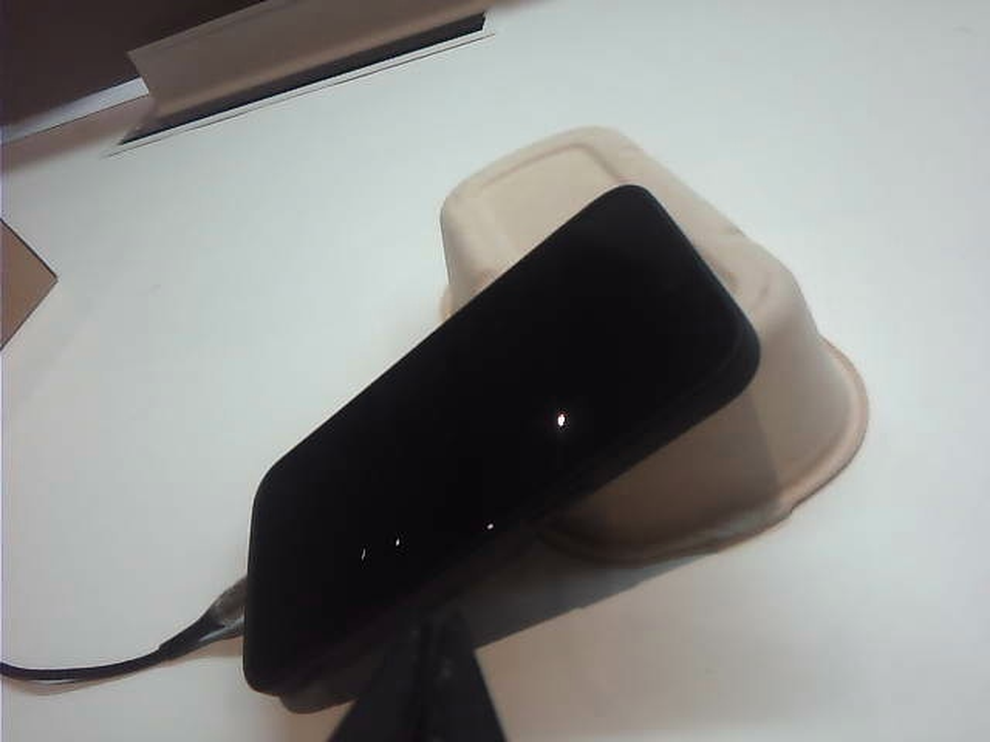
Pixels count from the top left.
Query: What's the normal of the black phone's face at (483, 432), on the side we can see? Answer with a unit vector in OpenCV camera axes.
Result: x=-0.59, y=-0.46, z=-0.66
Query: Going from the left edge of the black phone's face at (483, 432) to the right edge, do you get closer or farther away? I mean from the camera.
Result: Closer
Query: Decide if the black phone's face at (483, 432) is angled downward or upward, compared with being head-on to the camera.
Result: Upward
